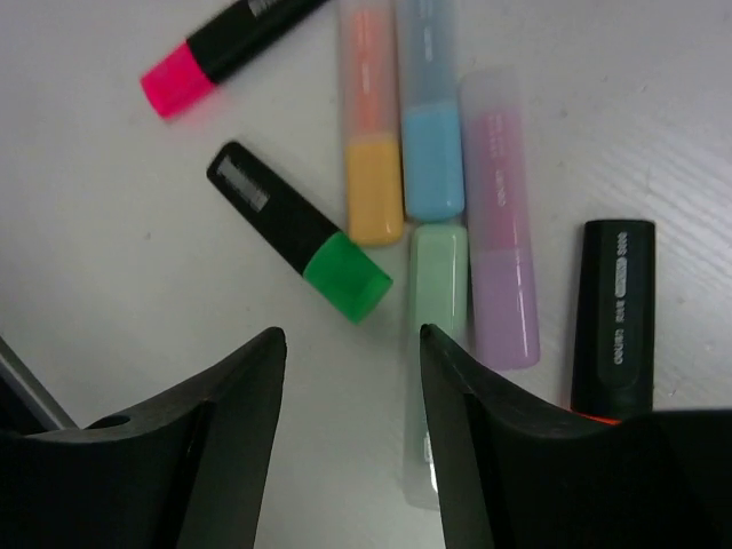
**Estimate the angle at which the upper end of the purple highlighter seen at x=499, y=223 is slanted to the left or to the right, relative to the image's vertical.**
left by 5°

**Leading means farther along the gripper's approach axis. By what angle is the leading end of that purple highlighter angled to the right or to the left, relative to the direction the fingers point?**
left by 3°

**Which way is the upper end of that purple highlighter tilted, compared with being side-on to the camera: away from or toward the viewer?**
away

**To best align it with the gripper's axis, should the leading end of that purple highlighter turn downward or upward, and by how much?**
turn it down by 35°

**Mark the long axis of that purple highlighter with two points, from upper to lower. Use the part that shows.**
x=485, y=70 and x=511, y=369

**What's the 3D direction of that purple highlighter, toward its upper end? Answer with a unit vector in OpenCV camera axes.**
(-0.06, -0.99, 0.09)

